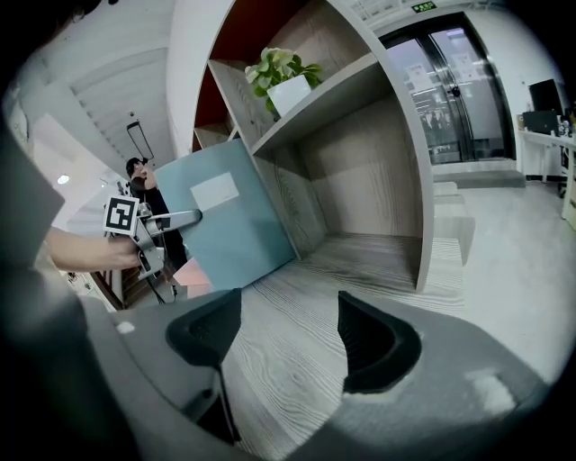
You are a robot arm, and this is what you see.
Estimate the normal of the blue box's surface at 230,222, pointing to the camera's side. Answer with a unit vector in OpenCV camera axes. x=0.38, y=0.15, z=-0.91
